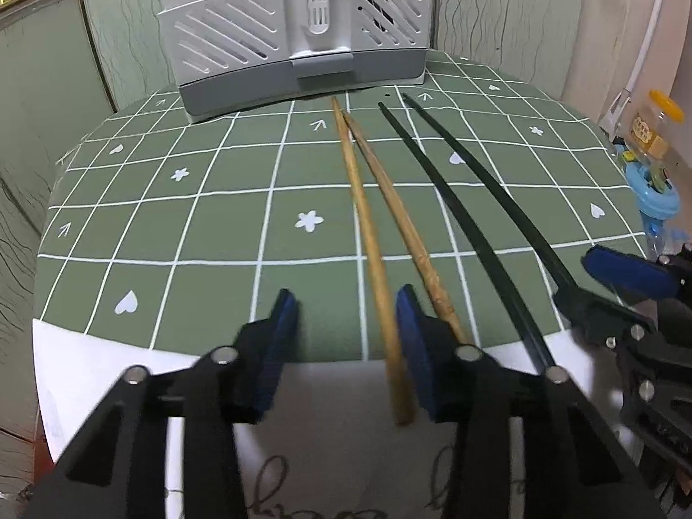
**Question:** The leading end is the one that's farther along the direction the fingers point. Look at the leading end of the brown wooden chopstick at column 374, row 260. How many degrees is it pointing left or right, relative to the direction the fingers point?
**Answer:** left by 8 degrees

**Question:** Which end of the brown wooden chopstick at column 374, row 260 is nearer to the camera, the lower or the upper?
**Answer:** the lower end

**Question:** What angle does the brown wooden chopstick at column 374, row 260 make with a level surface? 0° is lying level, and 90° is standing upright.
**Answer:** 0 degrees

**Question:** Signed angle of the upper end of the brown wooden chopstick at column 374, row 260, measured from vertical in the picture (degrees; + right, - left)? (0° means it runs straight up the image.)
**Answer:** -13

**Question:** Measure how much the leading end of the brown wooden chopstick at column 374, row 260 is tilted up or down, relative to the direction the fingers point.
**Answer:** up by 33 degrees

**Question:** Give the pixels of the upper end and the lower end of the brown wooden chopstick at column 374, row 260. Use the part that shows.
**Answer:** column 334, row 96 and column 409, row 424

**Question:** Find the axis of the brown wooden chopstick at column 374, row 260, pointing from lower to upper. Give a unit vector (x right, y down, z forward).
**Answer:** x=-0.13, y=-0.81, z=0.57

